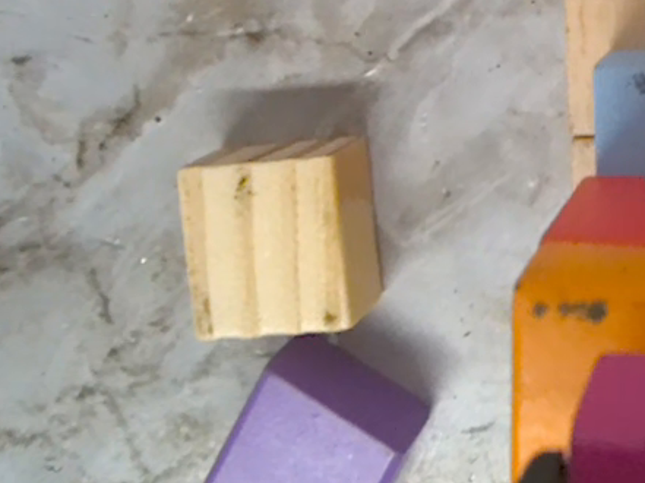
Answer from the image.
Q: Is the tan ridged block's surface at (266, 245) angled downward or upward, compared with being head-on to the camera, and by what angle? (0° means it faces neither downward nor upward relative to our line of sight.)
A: Downward by 21°.
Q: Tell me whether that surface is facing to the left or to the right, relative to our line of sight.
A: To the left.
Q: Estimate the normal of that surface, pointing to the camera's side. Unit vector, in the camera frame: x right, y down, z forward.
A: (-0.42, 0.33, -0.85)
